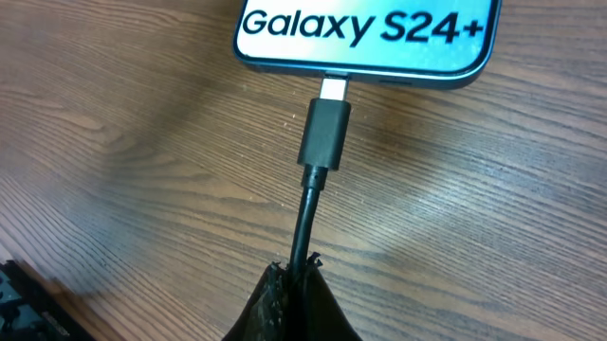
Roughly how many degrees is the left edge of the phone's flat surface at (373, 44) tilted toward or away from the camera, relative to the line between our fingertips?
18° away from the camera
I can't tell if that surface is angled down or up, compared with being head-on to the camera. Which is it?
Up
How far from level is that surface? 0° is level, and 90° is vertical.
6°
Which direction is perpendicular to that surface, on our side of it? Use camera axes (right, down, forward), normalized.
(-0.30, -0.11, -0.95)
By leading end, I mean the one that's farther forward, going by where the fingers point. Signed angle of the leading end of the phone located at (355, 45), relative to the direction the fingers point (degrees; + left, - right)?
70
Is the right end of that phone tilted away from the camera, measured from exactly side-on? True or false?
False
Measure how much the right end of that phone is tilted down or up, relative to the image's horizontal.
1° down
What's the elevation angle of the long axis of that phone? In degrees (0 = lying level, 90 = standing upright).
4°
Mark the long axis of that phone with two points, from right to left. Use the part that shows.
(492, 46) and (233, 44)
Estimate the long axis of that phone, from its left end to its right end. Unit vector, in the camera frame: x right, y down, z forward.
(0.94, 0.14, -0.32)
